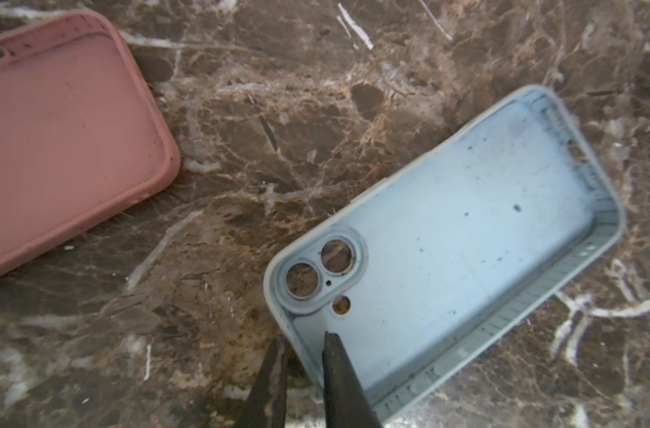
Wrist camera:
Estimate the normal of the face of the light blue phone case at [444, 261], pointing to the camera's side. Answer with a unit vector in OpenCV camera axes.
x=0.15, y=-0.10, z=-0.98

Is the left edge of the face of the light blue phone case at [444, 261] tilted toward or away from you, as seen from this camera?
Toward.

